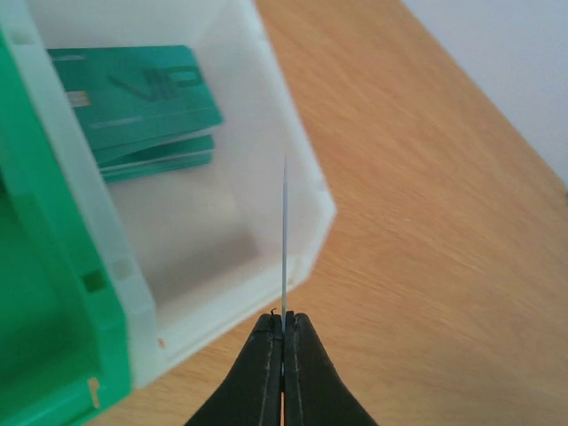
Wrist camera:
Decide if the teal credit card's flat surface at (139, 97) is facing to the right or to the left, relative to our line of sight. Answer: right
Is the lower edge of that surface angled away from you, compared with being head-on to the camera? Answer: no
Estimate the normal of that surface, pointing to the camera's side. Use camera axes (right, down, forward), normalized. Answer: x=0.59, y=-0.17, z=-0.79
